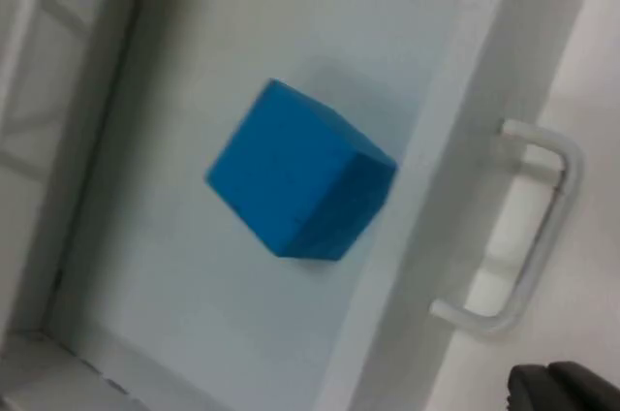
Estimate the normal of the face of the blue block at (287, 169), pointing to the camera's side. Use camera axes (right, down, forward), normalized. (-0.55, -0.16, -0.82)
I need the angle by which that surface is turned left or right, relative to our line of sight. 36 degrees left
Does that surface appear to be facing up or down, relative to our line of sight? up
